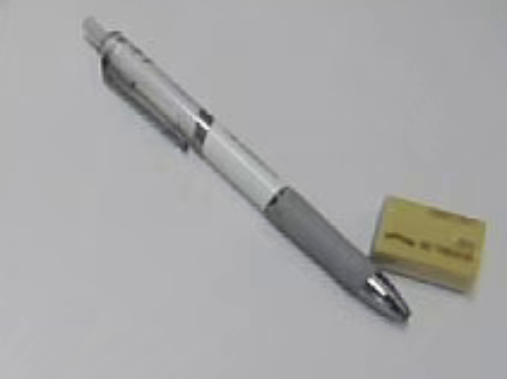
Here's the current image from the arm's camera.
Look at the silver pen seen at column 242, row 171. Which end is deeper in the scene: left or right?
left
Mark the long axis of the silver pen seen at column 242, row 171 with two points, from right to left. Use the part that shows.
column 409, row 318 and column 80, row 27
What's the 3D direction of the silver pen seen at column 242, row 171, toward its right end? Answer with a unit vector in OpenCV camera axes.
x=0.72, y=0.64, z=-0.27
